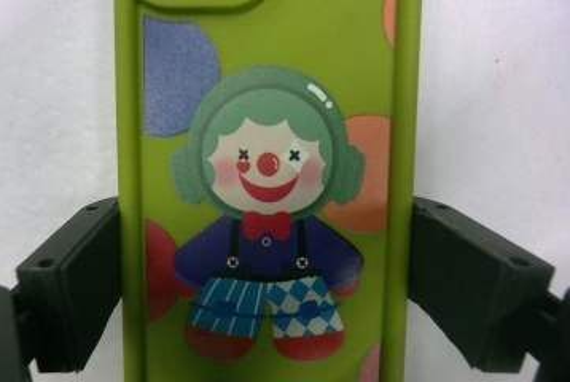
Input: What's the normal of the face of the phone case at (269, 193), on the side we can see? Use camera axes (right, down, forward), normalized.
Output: [0.14, 0.09, -0.99]
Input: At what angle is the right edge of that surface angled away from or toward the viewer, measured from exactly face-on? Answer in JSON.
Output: {"direction": "away", "degrees": 6}
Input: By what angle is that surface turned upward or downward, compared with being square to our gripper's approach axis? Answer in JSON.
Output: {"direction": "up", "degrees": 12}
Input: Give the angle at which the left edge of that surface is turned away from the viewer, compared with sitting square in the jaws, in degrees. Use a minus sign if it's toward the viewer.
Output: 1
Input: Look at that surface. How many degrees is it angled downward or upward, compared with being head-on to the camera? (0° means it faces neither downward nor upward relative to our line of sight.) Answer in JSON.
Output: {"direction": "down", "degrees": 6}
